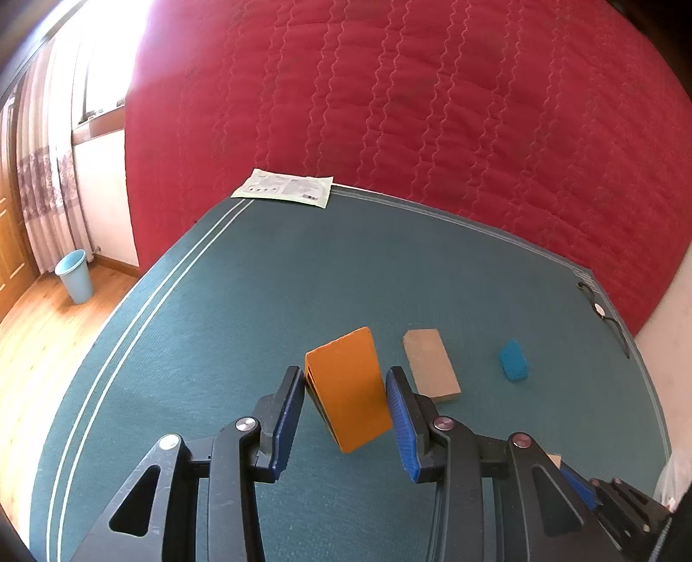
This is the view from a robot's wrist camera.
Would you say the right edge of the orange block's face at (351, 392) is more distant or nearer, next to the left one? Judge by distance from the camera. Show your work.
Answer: Normal (right, down, forward): [0.36, 0.05, -0.93]
Result: More distant
